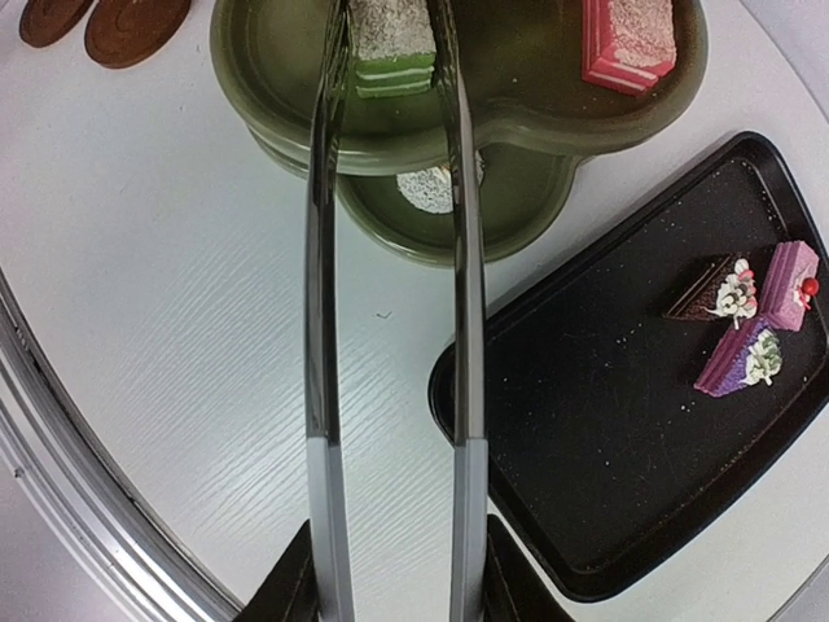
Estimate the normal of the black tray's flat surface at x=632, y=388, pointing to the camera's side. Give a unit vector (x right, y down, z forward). [0.00, 0.03, -1.00]
